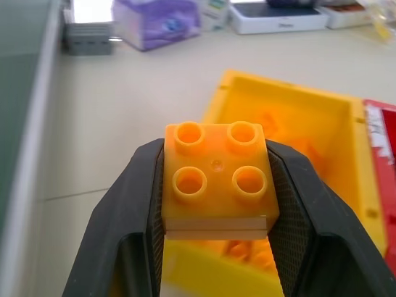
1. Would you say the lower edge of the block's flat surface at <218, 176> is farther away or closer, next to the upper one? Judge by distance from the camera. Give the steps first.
Normal (right, down, forward): [-0.04, -0.54, -0.84]
Result: closer
